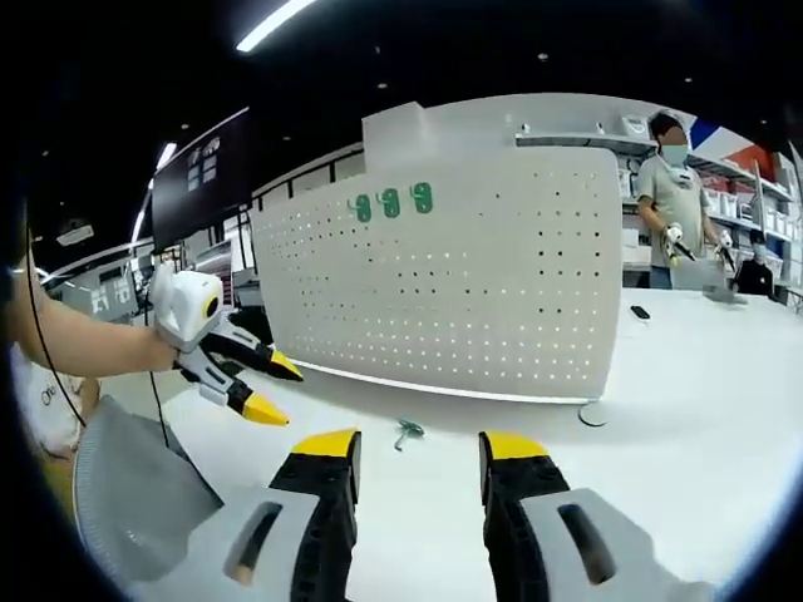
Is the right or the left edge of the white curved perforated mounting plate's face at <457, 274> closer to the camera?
The right edge
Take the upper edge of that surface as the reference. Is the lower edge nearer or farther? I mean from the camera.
Farther
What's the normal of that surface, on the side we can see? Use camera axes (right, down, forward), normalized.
(-0.45, 0.28, -0.85)
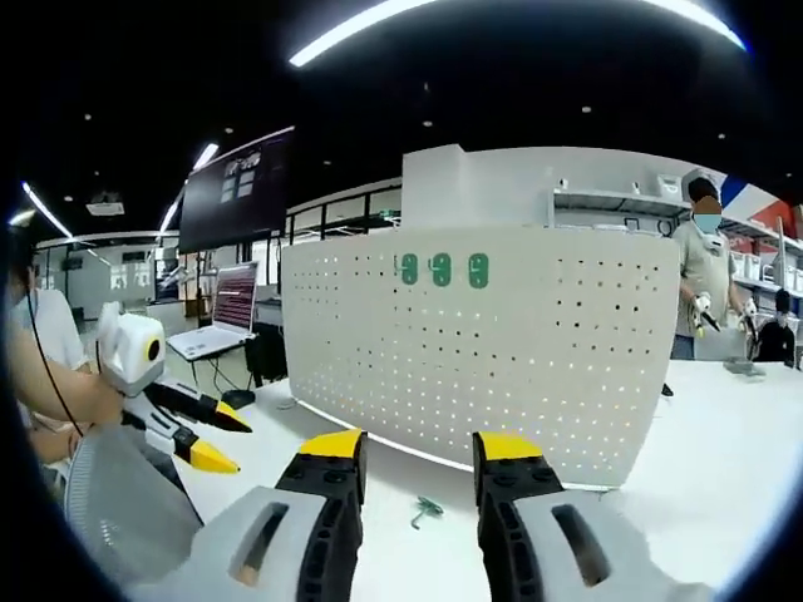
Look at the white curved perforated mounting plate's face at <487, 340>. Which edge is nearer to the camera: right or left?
The right edge
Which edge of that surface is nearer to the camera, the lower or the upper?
The upper edge
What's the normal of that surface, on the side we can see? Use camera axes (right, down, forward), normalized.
(-0.53, 0.09, -0.84)
